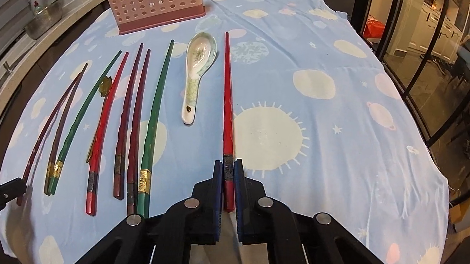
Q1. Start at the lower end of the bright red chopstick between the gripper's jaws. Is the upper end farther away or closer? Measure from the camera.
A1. Farther away

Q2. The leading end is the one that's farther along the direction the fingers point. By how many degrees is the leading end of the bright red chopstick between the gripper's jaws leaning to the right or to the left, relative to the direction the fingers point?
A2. Left by 1°

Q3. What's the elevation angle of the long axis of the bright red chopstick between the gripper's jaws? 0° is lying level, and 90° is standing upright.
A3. 3°

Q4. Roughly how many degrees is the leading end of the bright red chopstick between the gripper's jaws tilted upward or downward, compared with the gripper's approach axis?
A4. Up by 36°

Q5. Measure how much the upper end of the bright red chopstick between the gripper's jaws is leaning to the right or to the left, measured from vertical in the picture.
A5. Left by 1°

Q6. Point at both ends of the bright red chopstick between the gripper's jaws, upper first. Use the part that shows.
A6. <227, 31> and <229, 212>

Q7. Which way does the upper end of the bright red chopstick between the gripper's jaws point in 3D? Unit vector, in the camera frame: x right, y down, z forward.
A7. x=-0.03, y=-0.81, z=0.58

